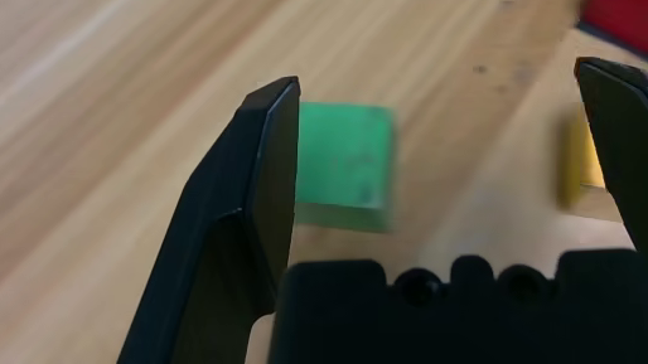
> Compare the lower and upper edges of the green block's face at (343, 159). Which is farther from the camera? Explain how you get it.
Normal (right, down, forward): (-0.21, -0.30, -0.93)
Result: upper
